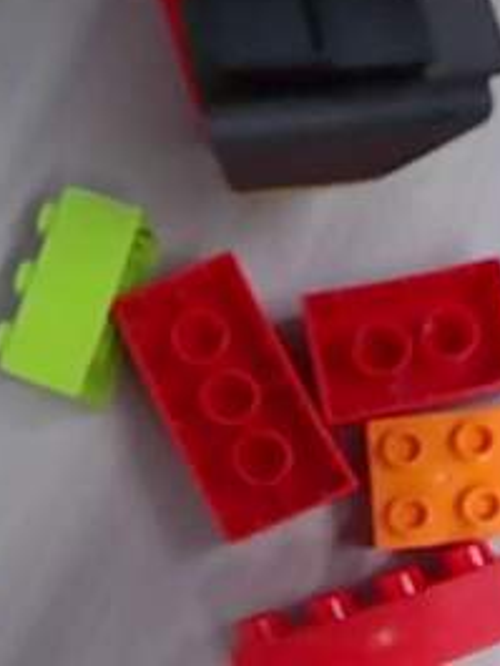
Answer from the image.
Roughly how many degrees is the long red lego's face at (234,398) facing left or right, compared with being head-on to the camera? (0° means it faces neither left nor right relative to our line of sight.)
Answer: Left by 7°.
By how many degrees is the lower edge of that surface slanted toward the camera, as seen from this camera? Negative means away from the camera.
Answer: 6
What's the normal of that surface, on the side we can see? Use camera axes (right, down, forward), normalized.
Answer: x=-0.10, y=-0.17, z=-0.98
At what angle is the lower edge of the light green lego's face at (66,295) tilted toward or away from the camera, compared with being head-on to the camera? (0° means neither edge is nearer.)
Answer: Toward by 13°.
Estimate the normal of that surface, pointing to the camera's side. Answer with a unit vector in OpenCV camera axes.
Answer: x=-0.04, y=-0.18, z=-0.98
